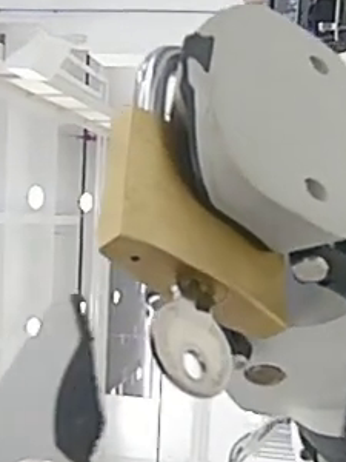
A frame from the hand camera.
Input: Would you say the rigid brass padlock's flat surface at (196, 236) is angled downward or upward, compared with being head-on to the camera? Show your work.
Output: Normal (right, down, forward): [0.61, -0.48, -0.63]
Result: upward
